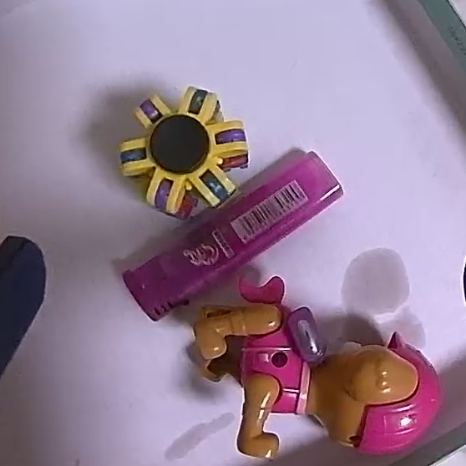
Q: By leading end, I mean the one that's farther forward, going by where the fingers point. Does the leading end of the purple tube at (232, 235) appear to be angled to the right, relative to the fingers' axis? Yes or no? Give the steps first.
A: Ends: right (325, 161); left (138, 305)
Axis, left to right (right, down, forward): x=0.79, y=-0.62, z=0.00
Fingers: x=0.03, y=-0.51, z=0.86
Result: yes
